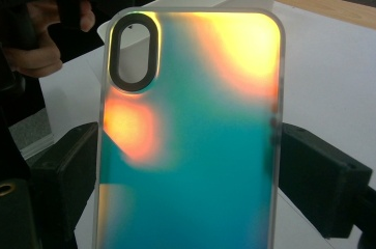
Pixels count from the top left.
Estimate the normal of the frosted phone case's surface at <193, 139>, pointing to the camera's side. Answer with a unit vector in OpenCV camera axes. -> [0.05, -0.01, -1.00]
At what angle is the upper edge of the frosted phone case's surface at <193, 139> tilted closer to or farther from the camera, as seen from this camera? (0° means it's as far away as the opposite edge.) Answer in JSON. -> {"direction": "closer", "degrees": 3}
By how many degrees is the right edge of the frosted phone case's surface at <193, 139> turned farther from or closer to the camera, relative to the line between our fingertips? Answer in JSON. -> {"direction": "closer", "degrees": 4}
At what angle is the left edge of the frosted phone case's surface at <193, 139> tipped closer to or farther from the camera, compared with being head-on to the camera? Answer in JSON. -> {"direction": "closer", "degrees": 4}
